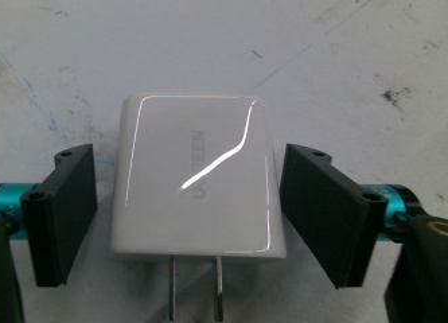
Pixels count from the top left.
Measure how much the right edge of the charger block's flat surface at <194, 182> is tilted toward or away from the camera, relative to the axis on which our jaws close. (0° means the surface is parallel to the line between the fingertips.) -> Toward by 1 deg
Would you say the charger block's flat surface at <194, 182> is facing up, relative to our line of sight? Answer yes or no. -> Yes
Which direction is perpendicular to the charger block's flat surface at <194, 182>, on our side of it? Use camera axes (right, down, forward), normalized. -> [0.17, -0.39, -0.90]
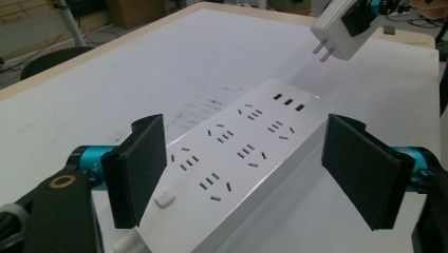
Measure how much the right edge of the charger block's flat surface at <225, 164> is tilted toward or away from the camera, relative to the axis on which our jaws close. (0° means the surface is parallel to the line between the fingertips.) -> Toward by 2 deg
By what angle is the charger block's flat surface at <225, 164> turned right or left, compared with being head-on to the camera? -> Left by 2 deg
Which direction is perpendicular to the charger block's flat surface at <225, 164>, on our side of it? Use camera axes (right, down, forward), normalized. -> [-0.03, -0.72, -0.69]
